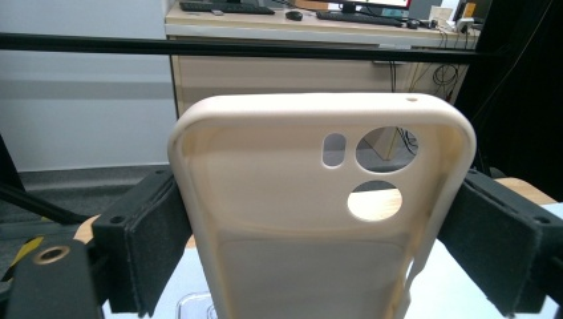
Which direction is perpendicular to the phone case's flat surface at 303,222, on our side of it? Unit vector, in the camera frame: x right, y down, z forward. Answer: x=0.02, y=0.46, z=-0.89
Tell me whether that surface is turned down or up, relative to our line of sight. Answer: Down
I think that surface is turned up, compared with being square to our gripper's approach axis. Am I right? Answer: No
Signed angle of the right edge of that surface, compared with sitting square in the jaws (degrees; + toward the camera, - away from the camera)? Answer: -1
